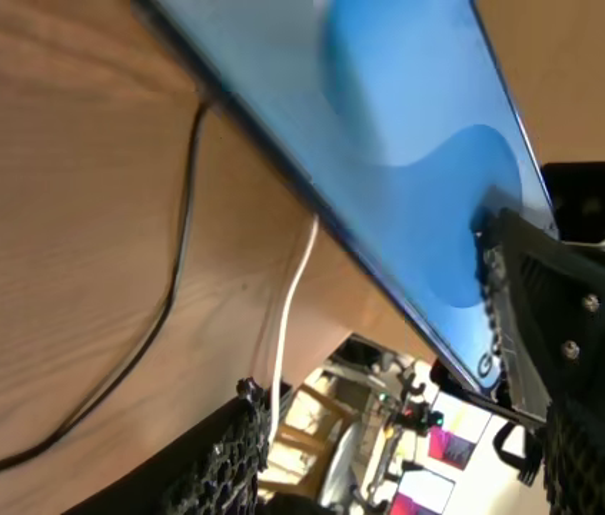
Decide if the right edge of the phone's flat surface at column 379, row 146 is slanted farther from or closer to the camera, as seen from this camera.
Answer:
farther
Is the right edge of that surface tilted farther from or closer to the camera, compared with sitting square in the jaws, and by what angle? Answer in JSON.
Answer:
{"direction": "farther", "degrees": 49}
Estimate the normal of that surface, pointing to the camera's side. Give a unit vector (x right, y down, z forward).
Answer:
x=0.59, y=0.17, z=-0.79
